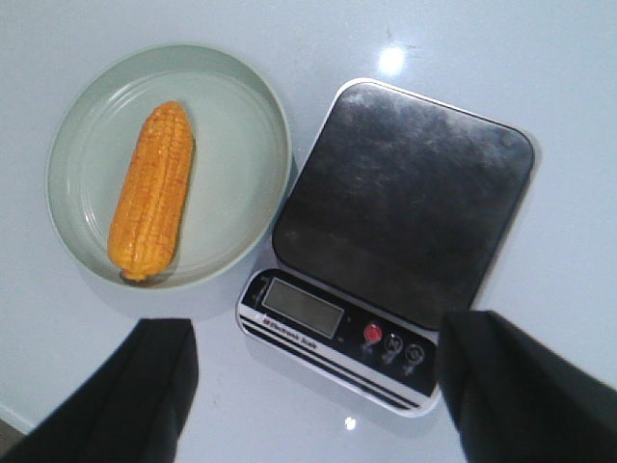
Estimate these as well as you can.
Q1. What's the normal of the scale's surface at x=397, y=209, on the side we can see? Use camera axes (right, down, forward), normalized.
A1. (-0.17, -0.16, -0.97)

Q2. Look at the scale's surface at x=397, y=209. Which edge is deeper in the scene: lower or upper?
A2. upper

